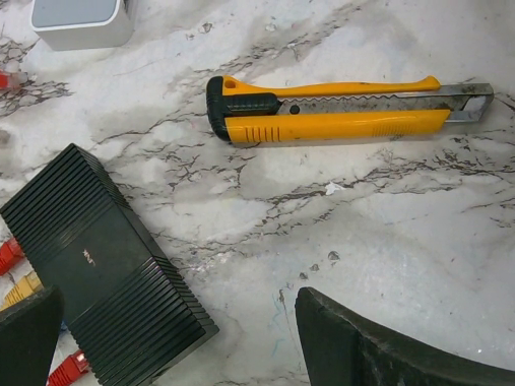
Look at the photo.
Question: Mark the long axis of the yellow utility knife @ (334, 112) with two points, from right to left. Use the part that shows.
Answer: (490, 108) and (207, 114)

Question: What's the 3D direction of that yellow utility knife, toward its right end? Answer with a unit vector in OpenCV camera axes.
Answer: x=0.99, y=0.04, z=-0.12

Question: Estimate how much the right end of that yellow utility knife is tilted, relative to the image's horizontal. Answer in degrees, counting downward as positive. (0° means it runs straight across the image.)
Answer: -1

